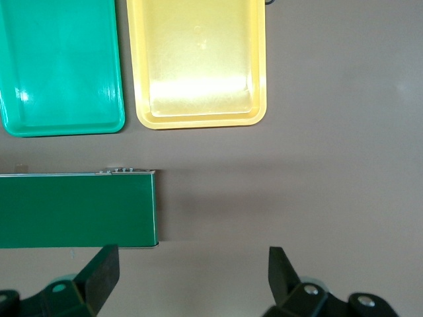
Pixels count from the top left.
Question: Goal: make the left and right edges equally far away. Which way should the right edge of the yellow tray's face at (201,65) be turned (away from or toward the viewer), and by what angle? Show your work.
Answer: Normal (right, down, forward): (0.00, 0.16, -0.99)
Result: Turn it 2° away from the viewer

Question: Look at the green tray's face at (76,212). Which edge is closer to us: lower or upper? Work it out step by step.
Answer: Normal (right, down, forward): (0.02, 0.13, -0.99)
Result: The upper edge

